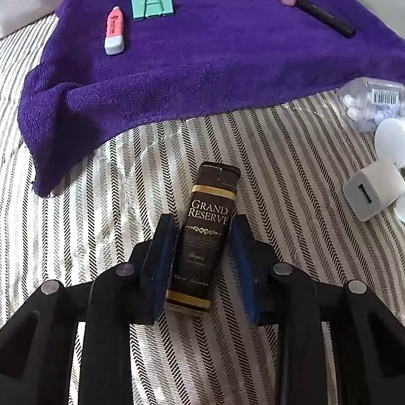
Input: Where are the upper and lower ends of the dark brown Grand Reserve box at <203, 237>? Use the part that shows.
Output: <221, 163> and <184, 309>
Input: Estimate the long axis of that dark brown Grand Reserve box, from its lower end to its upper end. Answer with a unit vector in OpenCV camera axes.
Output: [0.23, -0.91, 0.34]
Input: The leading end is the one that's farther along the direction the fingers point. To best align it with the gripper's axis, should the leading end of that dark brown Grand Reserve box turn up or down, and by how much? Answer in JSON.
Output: {"turn": "down", "degrees": 44}
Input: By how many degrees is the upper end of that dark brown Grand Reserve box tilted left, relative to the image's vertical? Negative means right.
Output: -14
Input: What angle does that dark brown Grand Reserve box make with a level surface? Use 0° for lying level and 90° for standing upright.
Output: 0°.
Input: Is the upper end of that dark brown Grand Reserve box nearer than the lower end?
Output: Nope.
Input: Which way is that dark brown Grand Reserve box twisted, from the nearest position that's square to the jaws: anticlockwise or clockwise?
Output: Clockwise.
